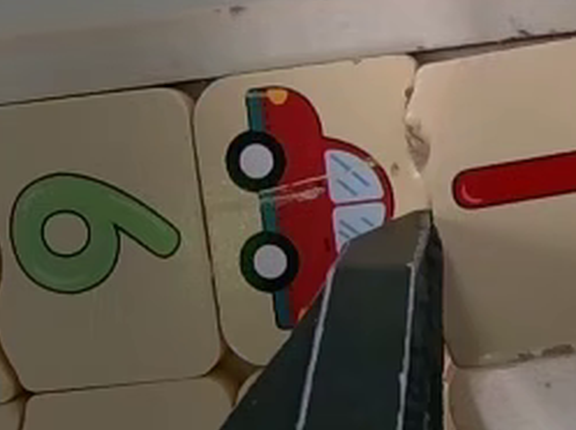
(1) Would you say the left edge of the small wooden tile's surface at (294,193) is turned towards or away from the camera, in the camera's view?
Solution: away
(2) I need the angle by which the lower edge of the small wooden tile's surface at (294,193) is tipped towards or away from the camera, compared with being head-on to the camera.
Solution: 5° away
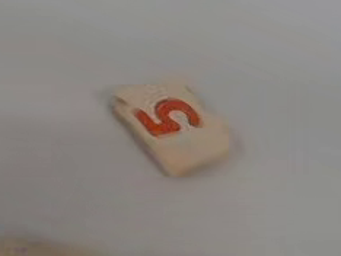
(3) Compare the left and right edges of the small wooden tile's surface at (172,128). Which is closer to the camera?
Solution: left
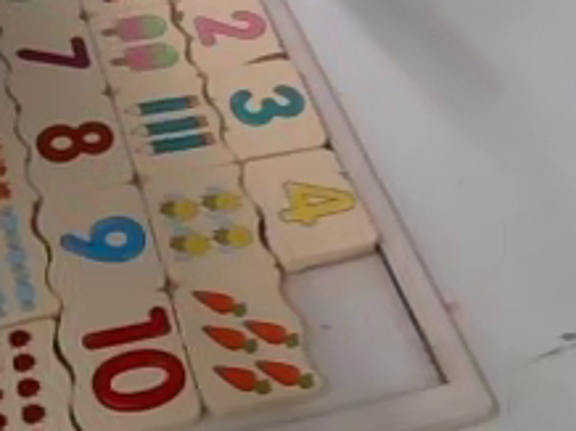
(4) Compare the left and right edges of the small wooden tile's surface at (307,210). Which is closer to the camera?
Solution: left
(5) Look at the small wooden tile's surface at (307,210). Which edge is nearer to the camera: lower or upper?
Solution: lower
